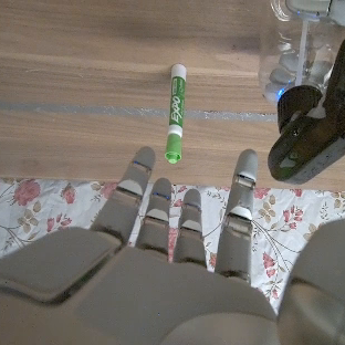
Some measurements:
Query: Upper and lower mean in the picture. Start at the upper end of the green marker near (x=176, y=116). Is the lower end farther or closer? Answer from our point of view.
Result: closer
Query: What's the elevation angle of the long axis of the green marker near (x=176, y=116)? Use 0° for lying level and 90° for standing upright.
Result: 89 degrees
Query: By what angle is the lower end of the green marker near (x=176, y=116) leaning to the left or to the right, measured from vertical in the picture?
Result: 4 degrees to the left
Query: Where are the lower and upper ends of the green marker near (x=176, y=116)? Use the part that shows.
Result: (x=173, y=163) and (x=180, y=64)
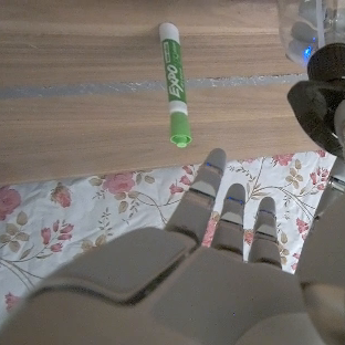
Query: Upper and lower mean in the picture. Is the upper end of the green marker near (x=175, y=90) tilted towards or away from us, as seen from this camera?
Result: away from us
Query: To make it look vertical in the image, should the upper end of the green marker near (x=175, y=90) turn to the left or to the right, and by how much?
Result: turn it 6 degrees to the right
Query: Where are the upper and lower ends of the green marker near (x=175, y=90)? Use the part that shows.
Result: (x=168, y=23) and (x=182, y=147)
